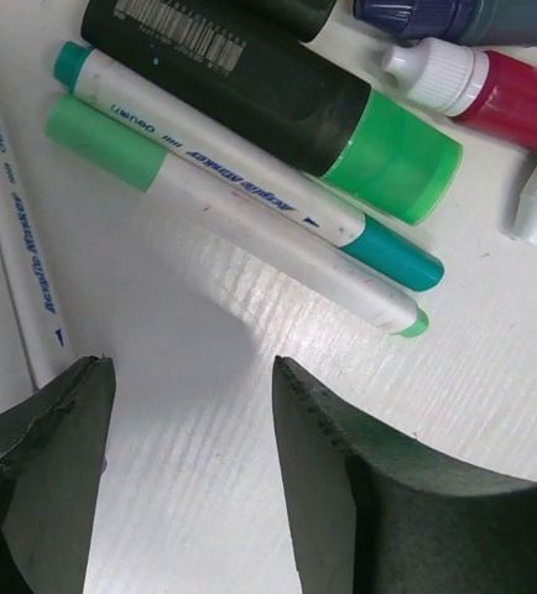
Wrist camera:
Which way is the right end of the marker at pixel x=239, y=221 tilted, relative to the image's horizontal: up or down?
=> down
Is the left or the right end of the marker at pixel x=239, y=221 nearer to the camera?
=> the left end
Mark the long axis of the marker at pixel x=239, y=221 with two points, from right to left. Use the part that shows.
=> x=426, y=329 and x=50, y=114
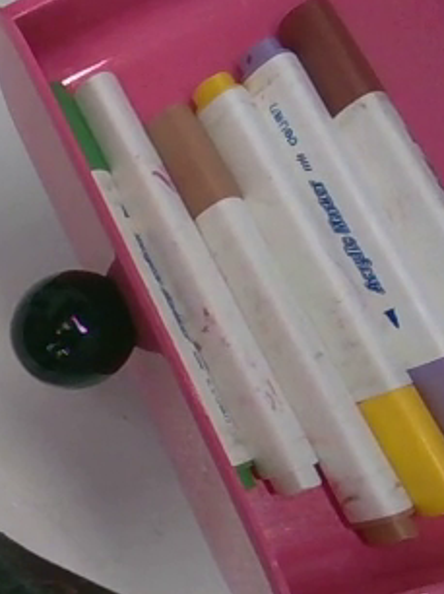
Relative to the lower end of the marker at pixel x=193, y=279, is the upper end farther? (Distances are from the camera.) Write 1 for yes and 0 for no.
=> 1
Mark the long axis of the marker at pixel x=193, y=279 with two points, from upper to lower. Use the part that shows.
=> x=91, y=76 and x=300, y=491
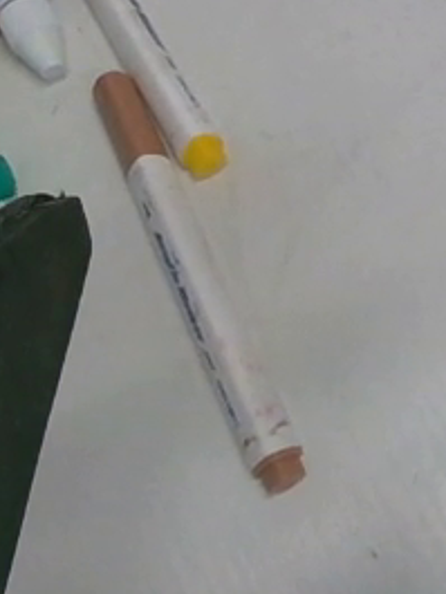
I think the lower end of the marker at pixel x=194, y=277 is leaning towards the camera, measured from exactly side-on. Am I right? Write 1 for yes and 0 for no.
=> 1
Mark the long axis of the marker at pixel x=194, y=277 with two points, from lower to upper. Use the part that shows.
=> x=287, y=489 and x=106, y=73
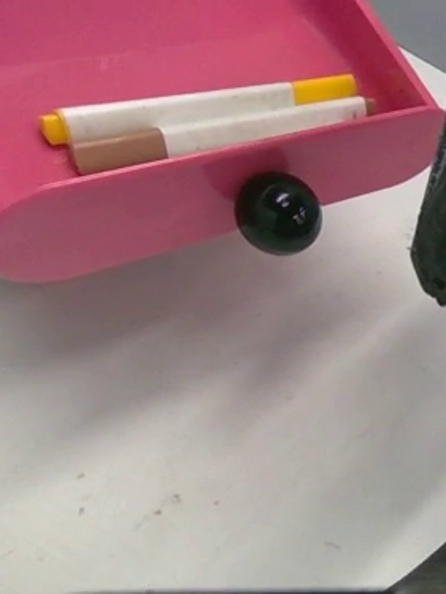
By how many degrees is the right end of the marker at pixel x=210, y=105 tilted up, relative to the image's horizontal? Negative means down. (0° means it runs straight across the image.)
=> 8
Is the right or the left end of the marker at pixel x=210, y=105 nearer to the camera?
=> the left end
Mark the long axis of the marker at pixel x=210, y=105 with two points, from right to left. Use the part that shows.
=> x=356, y=85 and x=41, y=128
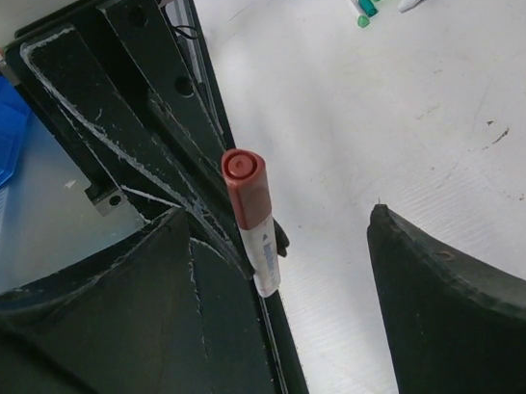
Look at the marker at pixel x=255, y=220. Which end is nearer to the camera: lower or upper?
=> the upper end
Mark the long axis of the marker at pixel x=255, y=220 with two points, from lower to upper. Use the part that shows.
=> x=272, y=295 and x=238, y=148
